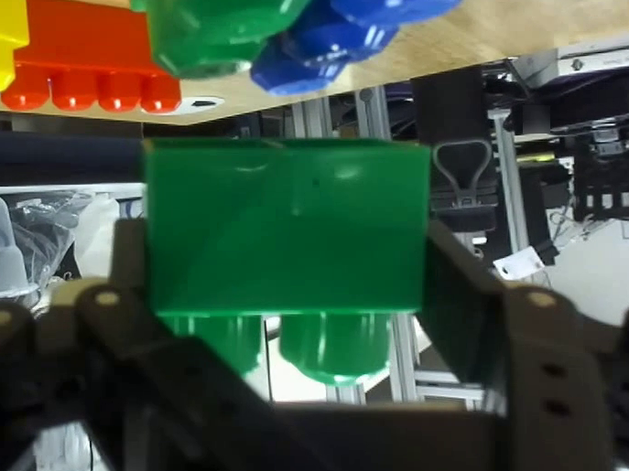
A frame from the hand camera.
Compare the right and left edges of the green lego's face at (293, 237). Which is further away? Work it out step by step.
Normal (right, down, forward): (0.28, 0.24, -0.93)
Result: The right edge.
